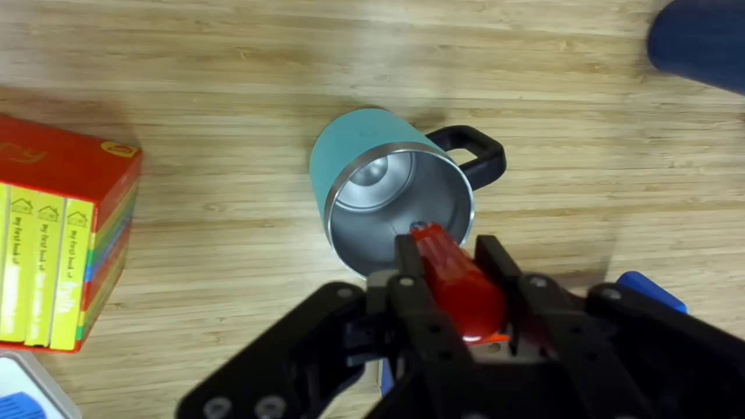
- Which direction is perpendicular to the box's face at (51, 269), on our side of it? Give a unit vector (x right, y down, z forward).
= x=0.18, y=0.43, z=-0.88
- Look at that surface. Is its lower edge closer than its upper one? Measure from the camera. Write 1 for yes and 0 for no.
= 0
